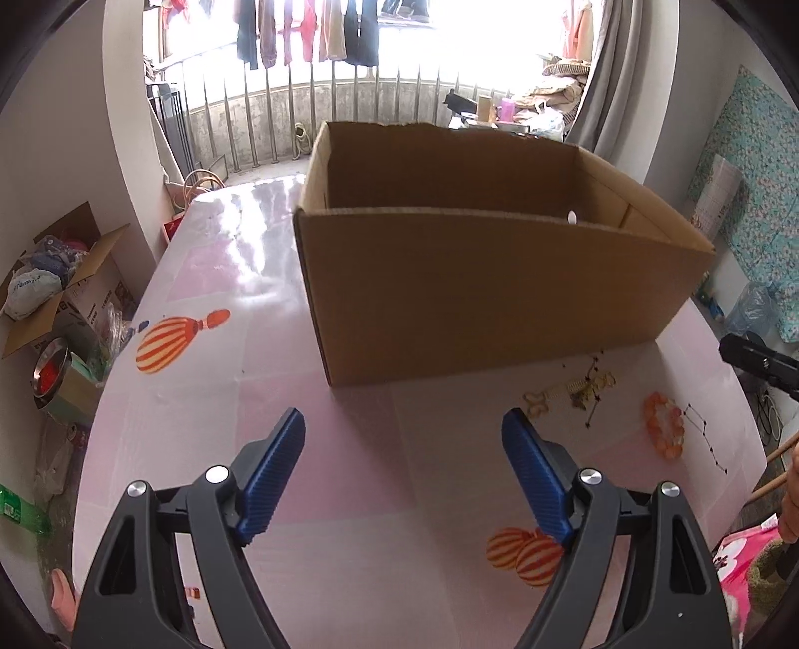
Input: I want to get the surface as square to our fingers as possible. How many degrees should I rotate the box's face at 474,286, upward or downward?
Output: Turn it upward by 35°
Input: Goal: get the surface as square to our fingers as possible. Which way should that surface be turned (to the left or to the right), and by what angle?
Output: Turn it to the left by 11°
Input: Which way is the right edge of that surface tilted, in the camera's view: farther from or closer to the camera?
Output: Farther from the camera
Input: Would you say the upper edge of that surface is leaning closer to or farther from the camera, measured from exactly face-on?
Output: Closer to the camera
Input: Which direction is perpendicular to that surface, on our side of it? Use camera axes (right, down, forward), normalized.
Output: (0.16, 0.74, -0.65)
